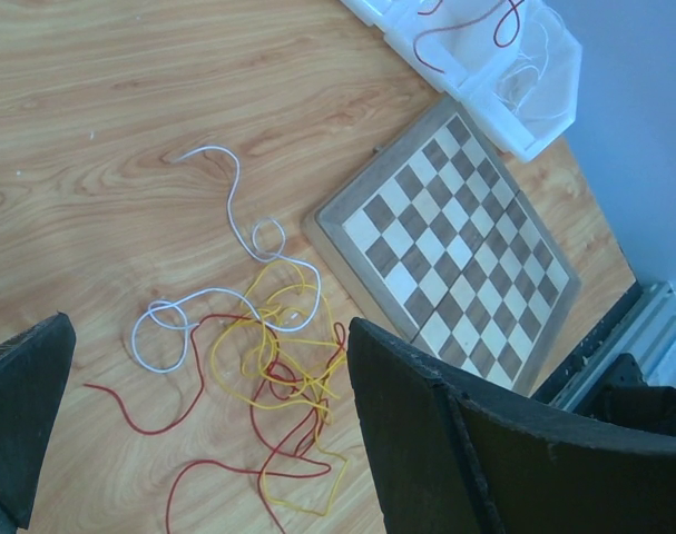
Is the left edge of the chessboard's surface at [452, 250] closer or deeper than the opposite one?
closer

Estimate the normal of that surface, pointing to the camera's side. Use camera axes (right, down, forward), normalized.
[0.64, -0.24, -0.73]

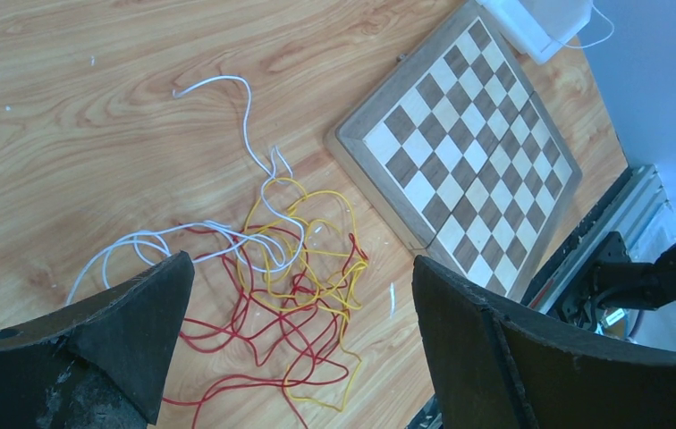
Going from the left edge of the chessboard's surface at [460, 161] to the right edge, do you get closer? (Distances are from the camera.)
no

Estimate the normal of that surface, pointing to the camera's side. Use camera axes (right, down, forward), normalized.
[0.54, -0.11, -0.83]

